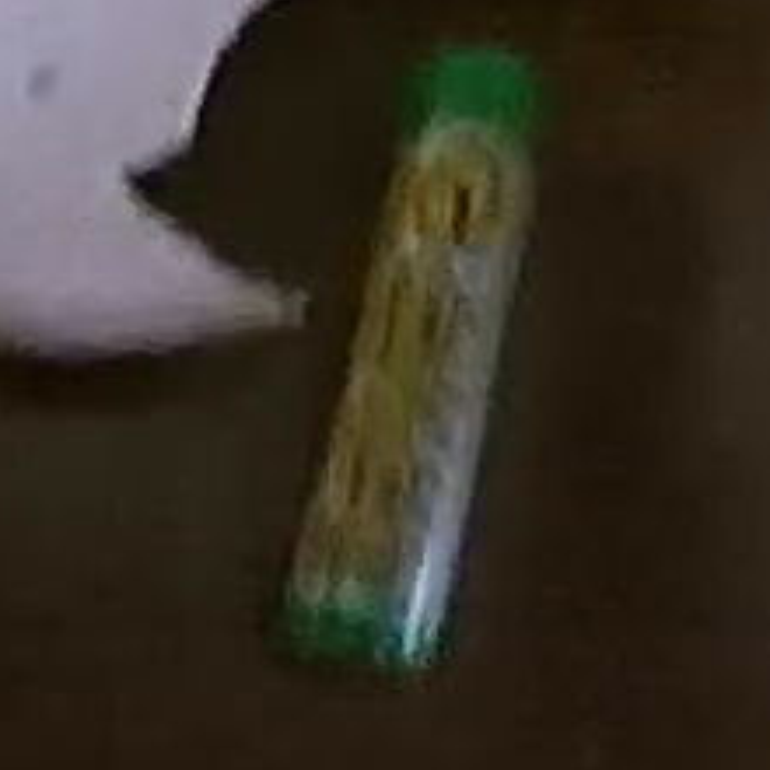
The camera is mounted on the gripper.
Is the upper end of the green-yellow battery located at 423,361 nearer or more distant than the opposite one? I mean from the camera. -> More distant.
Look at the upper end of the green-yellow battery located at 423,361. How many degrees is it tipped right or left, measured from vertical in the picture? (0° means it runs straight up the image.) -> Right by 12 deg.
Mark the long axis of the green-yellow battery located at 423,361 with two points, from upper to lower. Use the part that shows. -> 489,46 and 352,673
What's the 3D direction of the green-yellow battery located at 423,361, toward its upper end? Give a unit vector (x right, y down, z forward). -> (0.20, -0.97, 0.13)
